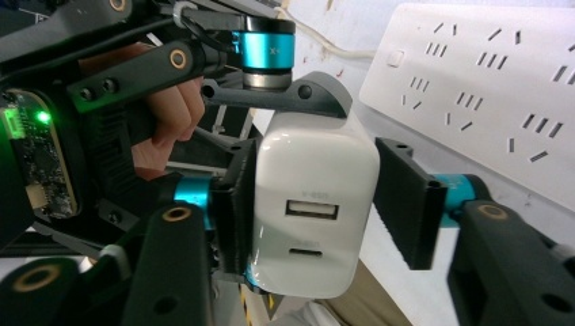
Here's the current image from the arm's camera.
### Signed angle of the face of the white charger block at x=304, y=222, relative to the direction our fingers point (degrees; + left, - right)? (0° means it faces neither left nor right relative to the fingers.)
7

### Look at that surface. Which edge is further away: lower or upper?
lower

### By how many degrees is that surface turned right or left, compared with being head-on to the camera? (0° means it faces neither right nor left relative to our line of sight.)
5 degrees left

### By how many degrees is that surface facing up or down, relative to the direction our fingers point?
6 degrees down

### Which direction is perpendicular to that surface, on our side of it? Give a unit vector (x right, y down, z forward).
x=-0.12, y=0.40, z=-0.91

